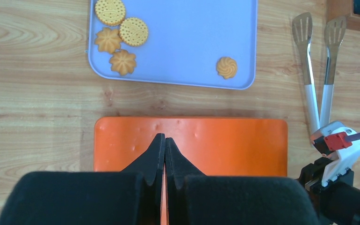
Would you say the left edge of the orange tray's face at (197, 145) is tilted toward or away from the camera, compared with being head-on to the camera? Toward the camera
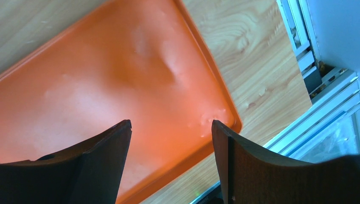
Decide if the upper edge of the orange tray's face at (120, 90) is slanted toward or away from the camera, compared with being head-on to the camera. Toward the camera
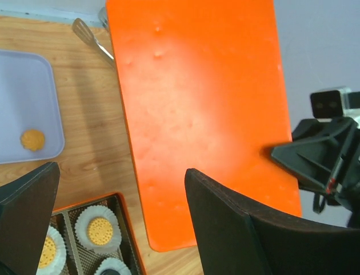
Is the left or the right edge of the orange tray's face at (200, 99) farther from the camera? The right edge
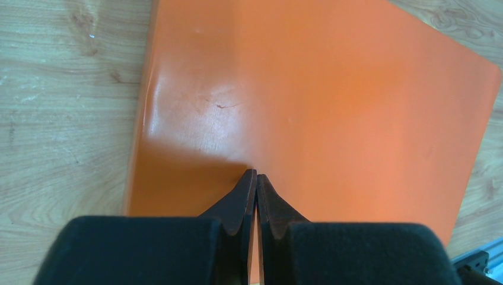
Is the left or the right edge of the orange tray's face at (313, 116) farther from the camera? The right edge
